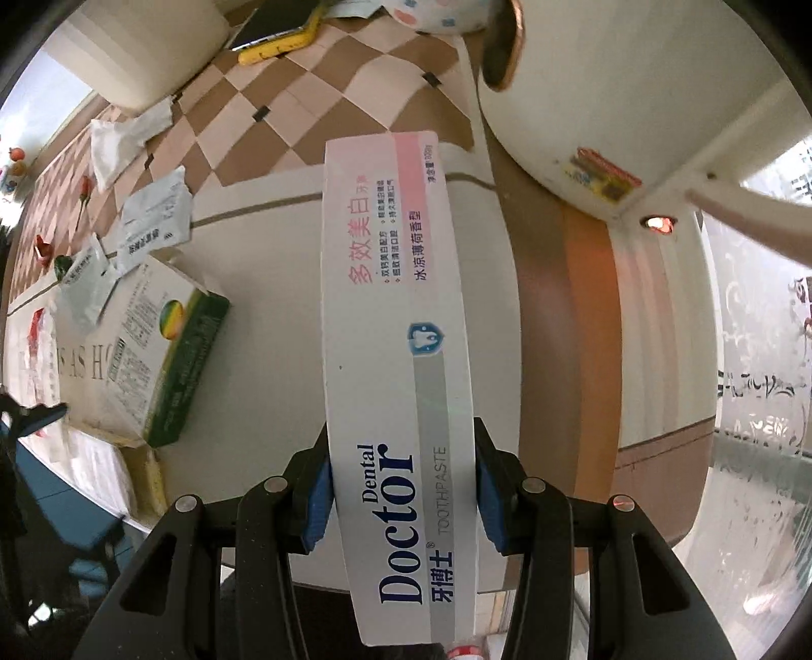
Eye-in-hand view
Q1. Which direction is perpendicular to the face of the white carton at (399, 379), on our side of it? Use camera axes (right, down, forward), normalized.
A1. (-0.04, -0.20, -0.98)

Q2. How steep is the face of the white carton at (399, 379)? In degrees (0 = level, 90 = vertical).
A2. 7 degrees.

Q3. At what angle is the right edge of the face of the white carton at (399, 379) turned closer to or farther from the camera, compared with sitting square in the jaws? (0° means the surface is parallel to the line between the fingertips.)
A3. 3 degrees closer.

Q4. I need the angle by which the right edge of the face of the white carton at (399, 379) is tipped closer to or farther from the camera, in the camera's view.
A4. 3 degrees closer.

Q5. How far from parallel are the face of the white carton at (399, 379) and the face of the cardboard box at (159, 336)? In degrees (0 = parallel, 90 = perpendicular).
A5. 7 degrees.

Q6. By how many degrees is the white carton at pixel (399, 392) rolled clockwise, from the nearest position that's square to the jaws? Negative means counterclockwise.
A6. -4

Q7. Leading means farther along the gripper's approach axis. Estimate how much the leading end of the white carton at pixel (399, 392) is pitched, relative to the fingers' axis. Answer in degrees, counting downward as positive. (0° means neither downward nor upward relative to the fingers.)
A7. -66

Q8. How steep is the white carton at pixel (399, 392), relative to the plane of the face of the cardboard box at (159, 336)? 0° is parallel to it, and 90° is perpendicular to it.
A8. 6 degrees.

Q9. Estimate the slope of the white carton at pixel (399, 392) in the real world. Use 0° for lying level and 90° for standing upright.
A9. 6 degrees.

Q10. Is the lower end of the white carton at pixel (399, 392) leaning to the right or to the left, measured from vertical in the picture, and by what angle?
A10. 4 degrees right.

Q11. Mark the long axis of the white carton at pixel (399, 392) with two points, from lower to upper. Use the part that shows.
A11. (417, 647) and (385, 132)

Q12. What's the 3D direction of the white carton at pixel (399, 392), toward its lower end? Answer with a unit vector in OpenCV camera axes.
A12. (0.06, 0.98, -0.19)

